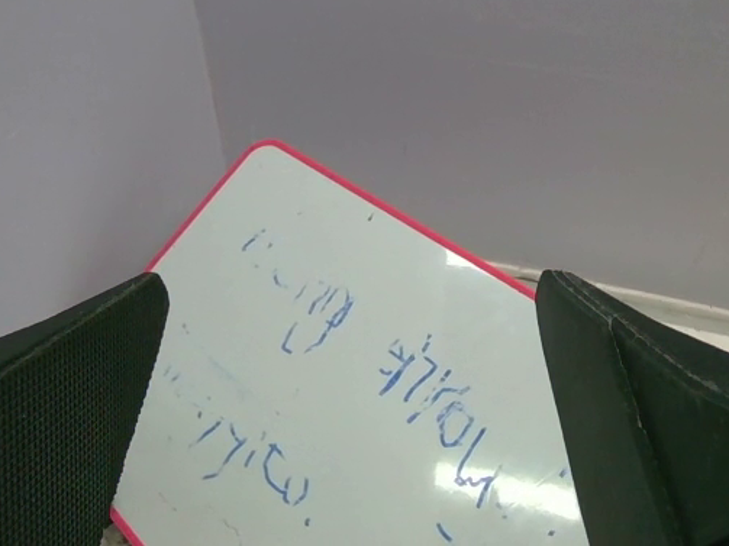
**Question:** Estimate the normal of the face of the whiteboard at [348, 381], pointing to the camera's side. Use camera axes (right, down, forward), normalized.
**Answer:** (-0.30, -0.36, -0.88)

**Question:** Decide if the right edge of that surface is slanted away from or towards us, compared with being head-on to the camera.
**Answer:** Towards

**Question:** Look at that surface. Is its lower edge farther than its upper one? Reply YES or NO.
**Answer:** NO

